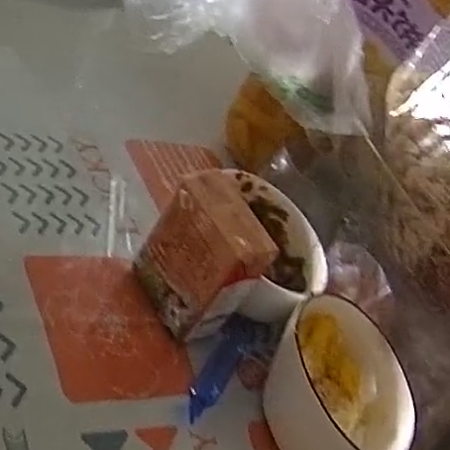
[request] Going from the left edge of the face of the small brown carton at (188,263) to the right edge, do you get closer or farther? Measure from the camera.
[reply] Closer.
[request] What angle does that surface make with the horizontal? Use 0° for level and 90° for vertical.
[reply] 90°.
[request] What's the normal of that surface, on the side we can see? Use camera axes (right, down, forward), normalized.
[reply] (-0.63, 0.14, -0.77)
